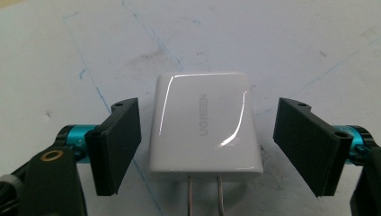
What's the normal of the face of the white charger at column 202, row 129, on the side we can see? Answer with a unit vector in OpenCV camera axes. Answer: x=-0.02, y=-0.46, z=-0.89
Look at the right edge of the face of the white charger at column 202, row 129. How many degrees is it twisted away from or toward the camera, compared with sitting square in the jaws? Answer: toward the camera by 1 degree
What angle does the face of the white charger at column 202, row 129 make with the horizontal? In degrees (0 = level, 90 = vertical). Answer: 1 degree
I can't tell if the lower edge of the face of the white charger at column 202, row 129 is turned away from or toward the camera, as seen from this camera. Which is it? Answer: toward the camera
